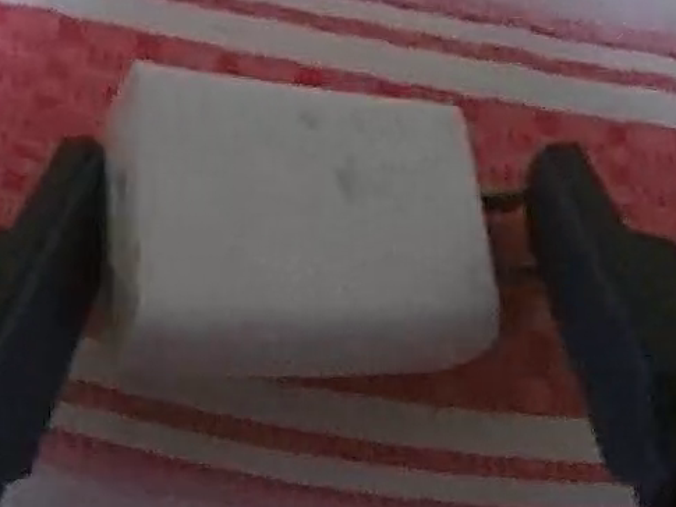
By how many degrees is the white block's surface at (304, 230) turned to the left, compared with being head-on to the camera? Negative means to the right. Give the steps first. Normal (right, down, forward): [0.30, -0.29, -0.91]
Result: -16
